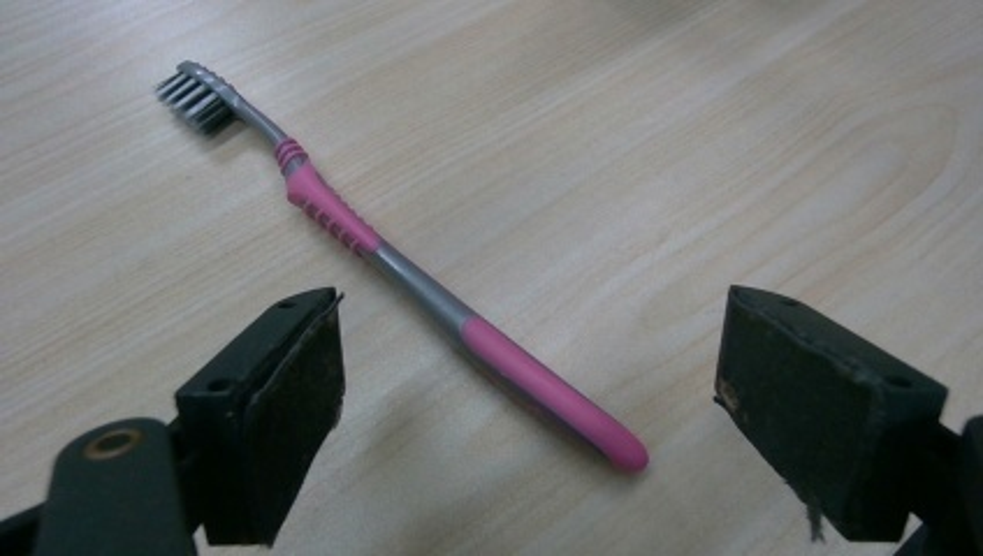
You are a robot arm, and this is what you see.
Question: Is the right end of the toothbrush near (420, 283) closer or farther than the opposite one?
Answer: Closer.

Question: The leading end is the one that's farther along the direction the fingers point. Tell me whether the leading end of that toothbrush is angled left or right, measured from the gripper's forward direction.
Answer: Left.

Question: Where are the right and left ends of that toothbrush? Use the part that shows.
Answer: (639, 475) and (177, 68)

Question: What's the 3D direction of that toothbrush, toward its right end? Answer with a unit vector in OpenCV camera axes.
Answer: [0.73, 0.60, -0.34]

